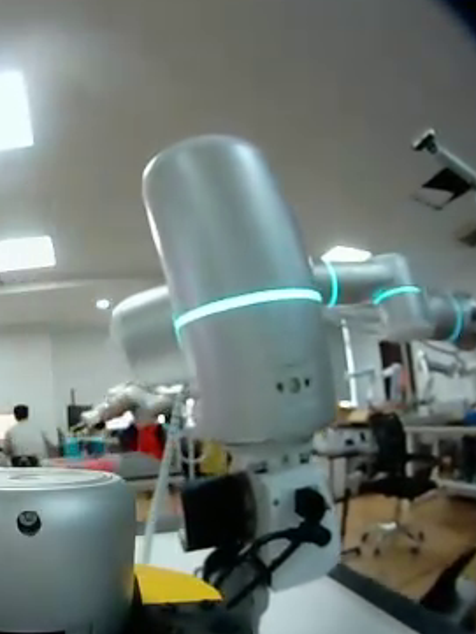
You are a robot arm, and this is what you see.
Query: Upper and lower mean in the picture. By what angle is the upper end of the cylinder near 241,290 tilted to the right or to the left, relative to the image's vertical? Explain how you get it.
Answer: Ends: upper 184,141; lower 272,446
Result: to the left by 16°
